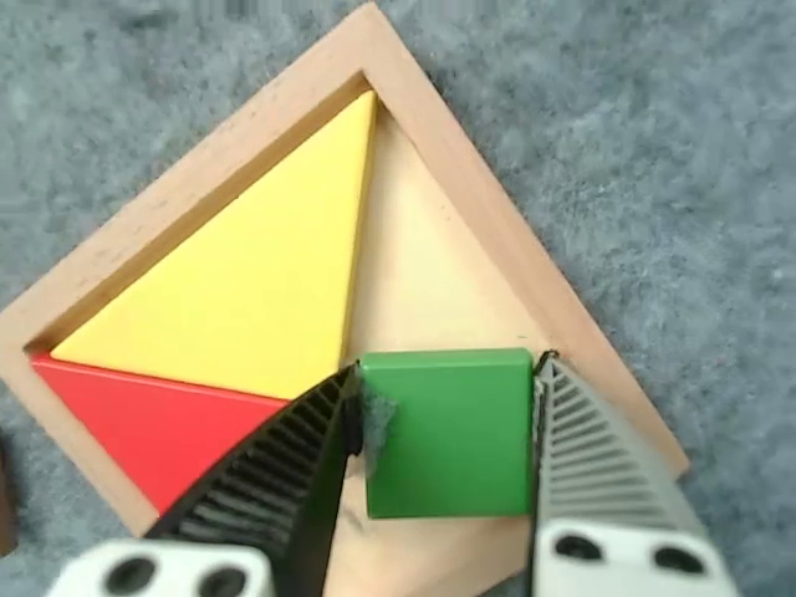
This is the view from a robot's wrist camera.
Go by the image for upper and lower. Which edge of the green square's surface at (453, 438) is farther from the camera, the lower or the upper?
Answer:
The lower edge.
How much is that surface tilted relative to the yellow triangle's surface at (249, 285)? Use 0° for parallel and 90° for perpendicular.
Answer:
3°.
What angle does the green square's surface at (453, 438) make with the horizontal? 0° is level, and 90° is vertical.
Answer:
2°.
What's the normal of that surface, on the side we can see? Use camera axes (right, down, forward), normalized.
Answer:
(-0.08, 0.24, -0.97)
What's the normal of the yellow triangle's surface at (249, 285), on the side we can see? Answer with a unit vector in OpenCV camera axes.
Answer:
(-0.10, 0.19, -0.98)
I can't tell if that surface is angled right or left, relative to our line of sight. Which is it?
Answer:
Left.
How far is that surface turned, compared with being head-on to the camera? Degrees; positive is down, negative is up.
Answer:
10
